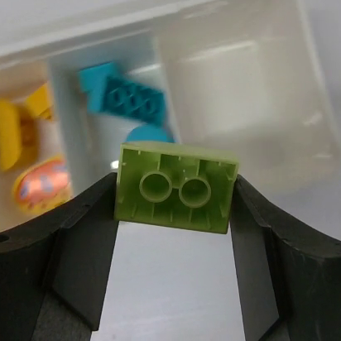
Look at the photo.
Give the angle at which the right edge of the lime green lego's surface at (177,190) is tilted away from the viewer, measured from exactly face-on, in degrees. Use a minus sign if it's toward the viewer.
1

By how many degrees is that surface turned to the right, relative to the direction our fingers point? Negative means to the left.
4

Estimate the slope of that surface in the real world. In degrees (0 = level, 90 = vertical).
15 degrees.

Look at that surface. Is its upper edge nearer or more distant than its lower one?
Nearer.

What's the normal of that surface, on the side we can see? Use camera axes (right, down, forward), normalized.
x=-0.01, y=0.29, z=-0.96

